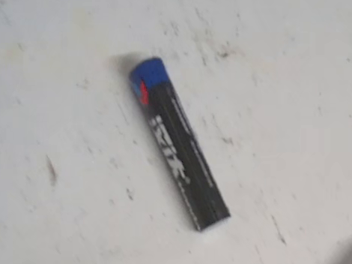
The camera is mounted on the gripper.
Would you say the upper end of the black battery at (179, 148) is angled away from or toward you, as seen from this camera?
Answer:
Away
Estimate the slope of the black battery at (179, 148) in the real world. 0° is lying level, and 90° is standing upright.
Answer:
1 degree
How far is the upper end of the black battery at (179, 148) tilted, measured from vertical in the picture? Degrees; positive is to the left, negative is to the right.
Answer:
24
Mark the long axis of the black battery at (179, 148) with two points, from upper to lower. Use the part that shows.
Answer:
(141, 62) and (213, 224)
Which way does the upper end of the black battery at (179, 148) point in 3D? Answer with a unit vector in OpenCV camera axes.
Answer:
x=-0.43, y=-0.87, z=0.22
